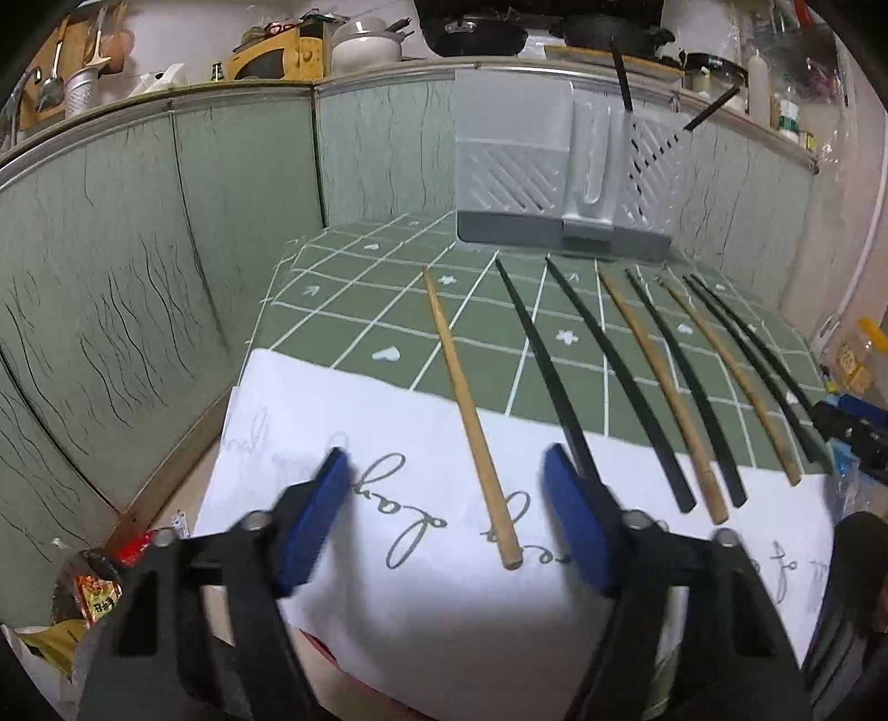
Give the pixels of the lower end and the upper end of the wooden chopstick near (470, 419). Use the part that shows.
(514, 569) and (424, 268)
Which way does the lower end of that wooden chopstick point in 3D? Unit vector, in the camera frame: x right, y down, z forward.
[0.17, 0.61, -0.77]
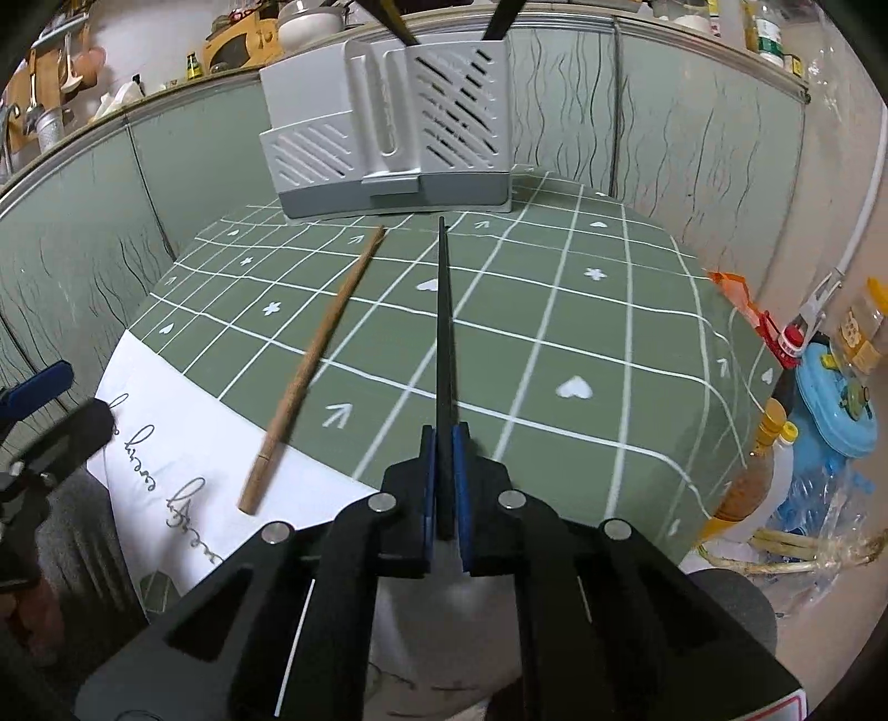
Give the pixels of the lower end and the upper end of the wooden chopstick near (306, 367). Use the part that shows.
(246, 513) and (384, 227)
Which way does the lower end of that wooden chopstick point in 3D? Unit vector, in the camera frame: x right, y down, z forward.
[-0.13, 0.74, -0.66]
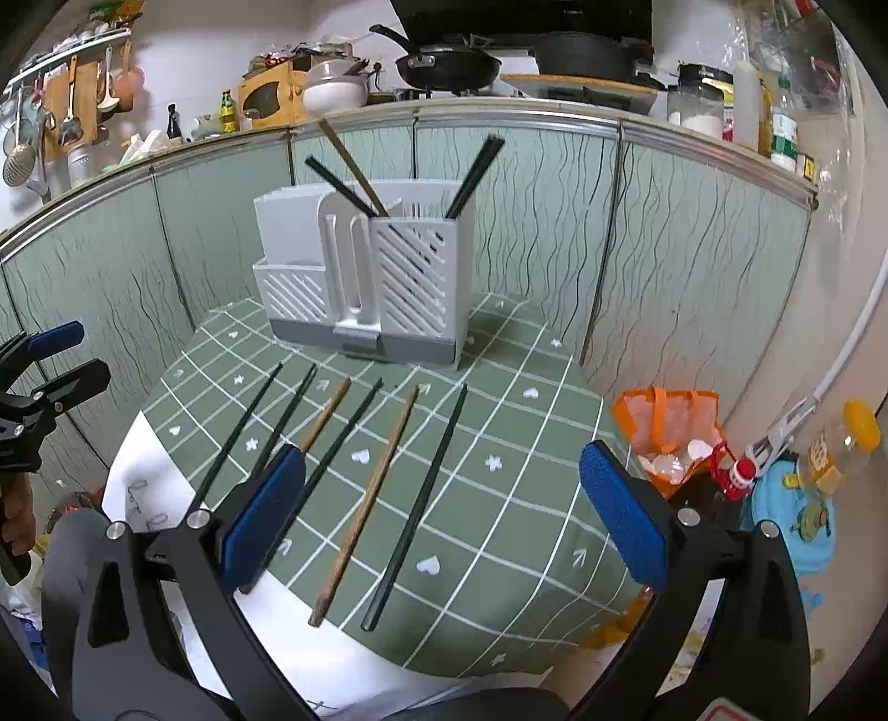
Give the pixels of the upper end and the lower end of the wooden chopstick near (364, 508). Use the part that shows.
(418, 386) and (314, 626)
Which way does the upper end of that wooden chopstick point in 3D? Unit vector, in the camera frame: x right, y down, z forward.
[0.24, -0.61, 0.75]
